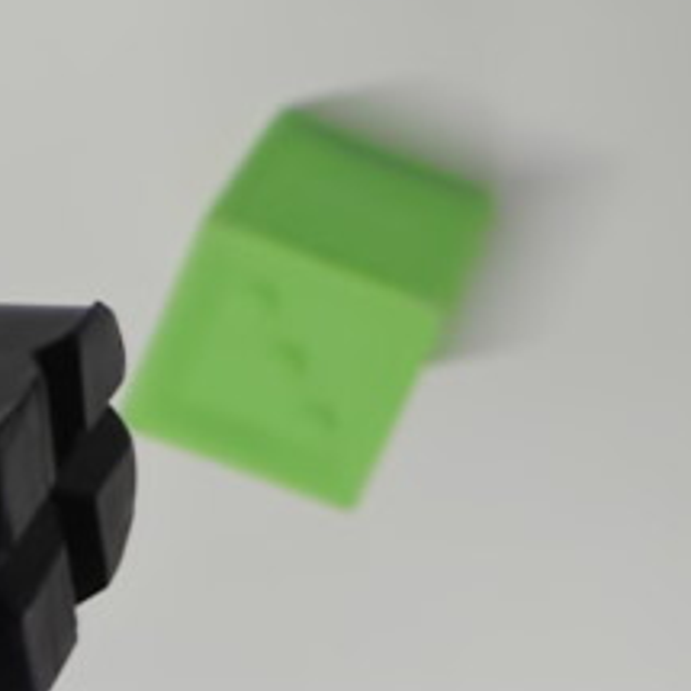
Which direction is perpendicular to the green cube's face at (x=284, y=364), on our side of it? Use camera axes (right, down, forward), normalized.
(-0.18, 0.51, -0.84)
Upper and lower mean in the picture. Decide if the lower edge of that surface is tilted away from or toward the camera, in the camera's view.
away
